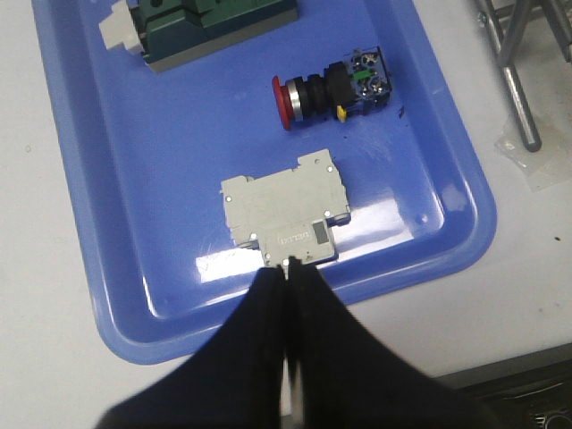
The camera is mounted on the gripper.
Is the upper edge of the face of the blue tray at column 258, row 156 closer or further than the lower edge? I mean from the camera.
further

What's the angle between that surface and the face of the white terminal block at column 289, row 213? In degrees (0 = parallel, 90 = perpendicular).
2°

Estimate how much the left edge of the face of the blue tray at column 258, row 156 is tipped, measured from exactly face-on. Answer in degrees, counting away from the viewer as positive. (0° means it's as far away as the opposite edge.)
12

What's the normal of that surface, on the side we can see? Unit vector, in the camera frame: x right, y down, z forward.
[-0.15, -0.13, -0.98]

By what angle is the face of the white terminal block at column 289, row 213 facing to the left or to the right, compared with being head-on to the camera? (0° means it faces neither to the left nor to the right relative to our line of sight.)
left by 8°

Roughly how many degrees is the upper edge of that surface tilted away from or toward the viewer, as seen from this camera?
away by 6°

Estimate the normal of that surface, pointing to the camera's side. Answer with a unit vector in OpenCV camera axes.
[-0.14, -0.10, -0.98]

